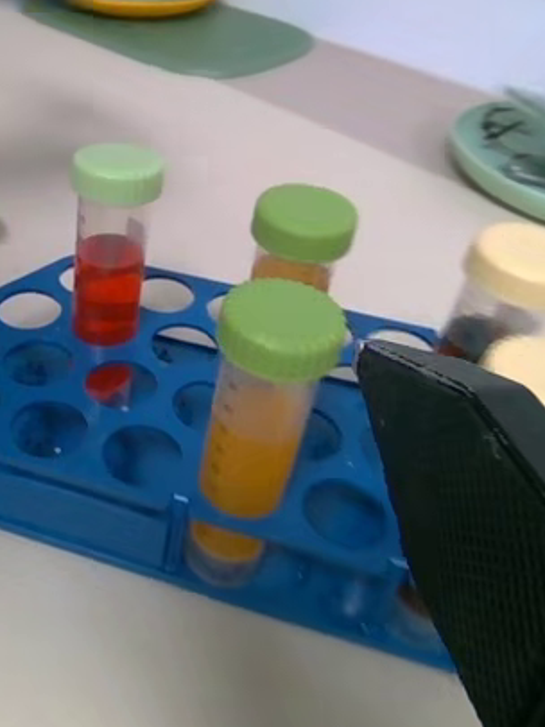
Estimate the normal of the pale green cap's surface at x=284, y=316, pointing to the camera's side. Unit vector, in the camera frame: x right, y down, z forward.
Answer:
[0.13, -0.71, -0.69]
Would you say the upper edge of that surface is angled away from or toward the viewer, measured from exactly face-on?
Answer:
away
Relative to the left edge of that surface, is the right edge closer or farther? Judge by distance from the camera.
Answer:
farther
